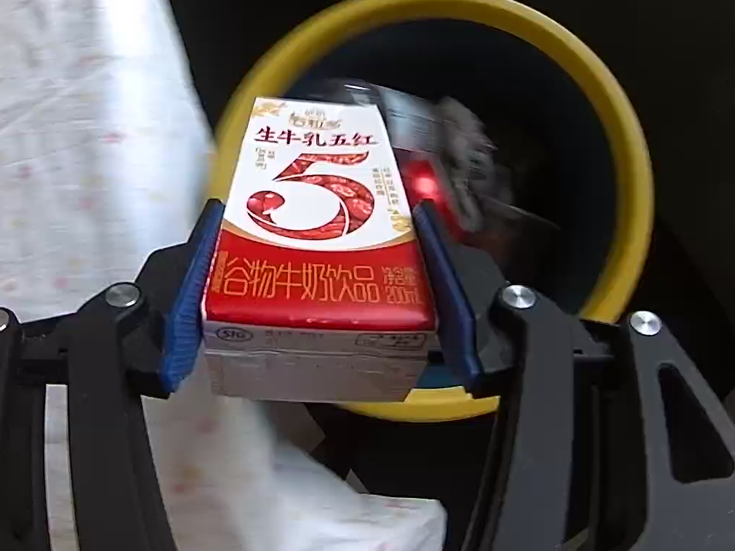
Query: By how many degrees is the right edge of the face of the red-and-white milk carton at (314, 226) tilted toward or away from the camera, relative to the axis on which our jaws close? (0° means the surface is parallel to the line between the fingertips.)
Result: away by 3°
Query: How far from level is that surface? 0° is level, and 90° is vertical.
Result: 39°
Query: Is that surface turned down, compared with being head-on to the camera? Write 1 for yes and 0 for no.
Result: 0
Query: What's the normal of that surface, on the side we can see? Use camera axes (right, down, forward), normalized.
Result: x=0.13, y=-0.62, z=-0.78
